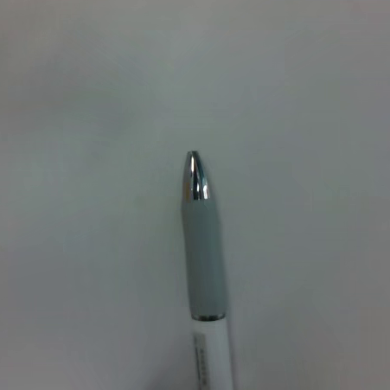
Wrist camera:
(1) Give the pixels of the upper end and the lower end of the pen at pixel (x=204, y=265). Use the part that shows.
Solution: (x=194, y=151) and (x=216, y=389)
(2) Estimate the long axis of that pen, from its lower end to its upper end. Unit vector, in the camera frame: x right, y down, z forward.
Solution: x=-0.08, y=-1.00, z=-0.02
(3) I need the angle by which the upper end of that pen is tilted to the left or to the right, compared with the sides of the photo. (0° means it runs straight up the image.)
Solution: left by 5°
